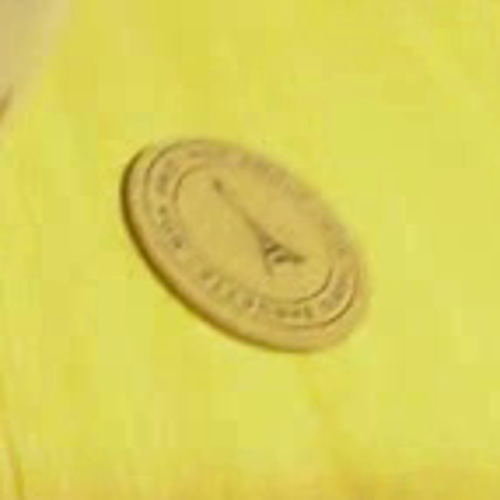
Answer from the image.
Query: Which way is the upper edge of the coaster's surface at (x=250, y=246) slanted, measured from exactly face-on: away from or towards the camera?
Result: Away
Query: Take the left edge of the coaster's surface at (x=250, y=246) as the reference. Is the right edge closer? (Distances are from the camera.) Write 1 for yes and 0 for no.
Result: 0
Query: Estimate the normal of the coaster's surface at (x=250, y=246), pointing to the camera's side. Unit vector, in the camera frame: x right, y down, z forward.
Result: [0.54, -0.57, -0.62]
